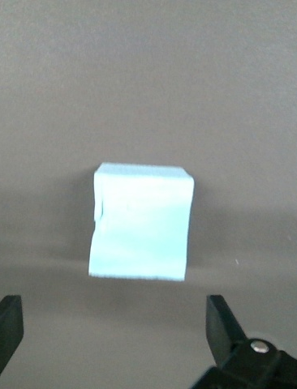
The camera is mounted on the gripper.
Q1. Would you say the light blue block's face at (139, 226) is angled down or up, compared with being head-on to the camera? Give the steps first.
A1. Normal (right, down, forward): [0.09, 0.15, -0.98]
Result: down

